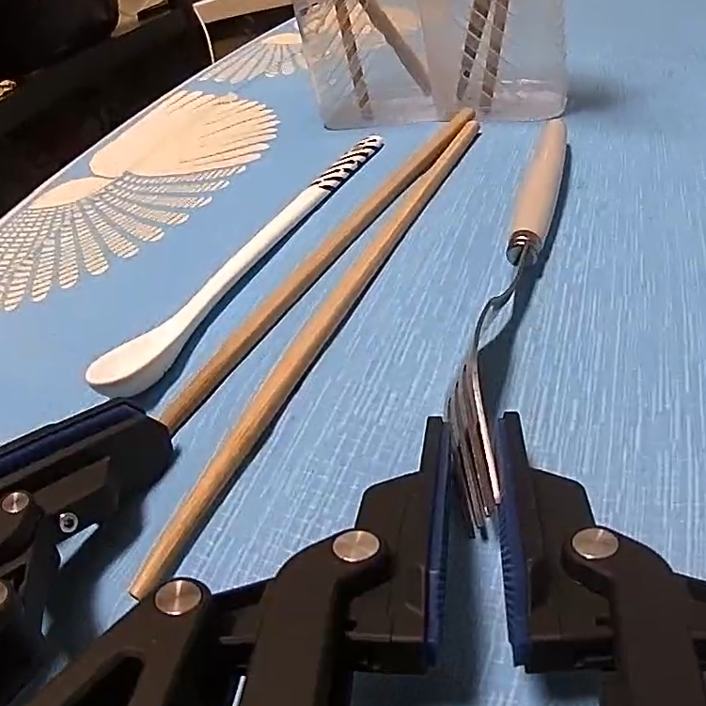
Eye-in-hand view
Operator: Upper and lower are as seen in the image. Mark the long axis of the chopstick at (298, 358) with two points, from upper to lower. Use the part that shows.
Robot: (478, 123) and (137, 600)
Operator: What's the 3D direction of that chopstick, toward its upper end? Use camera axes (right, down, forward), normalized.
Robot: (0.44, -0.68, 0.59)
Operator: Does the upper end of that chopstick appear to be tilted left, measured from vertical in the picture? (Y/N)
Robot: N
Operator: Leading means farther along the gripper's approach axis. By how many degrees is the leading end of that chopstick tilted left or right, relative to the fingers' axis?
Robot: 20° right.
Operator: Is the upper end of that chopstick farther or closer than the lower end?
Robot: Farther.
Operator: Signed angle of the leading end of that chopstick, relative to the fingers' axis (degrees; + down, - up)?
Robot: -25
